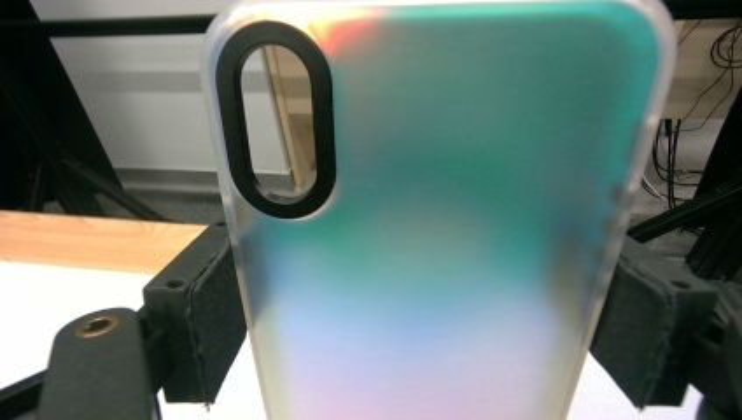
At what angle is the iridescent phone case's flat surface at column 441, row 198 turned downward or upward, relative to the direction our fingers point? 9 deg down
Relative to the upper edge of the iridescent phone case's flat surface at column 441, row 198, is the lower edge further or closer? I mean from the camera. further
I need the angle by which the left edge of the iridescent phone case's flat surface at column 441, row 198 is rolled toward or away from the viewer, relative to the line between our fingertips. 2 deg away
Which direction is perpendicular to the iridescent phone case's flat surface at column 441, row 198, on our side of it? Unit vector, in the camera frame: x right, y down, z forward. (-0.03, 0.45, -0.89)
